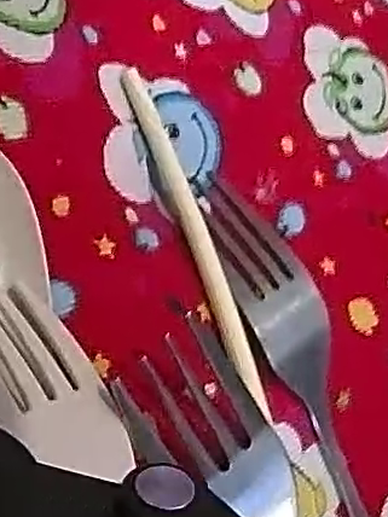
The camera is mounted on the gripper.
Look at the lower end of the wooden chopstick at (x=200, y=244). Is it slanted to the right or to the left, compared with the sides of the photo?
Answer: Right.
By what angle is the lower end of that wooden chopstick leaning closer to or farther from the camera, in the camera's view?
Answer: Closer by 10 deg.
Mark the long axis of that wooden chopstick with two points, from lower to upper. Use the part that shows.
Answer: (x=262, y=424) and (x=123, y=67)
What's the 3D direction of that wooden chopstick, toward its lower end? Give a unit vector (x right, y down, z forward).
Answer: [0.38, 0.91, -0.16]
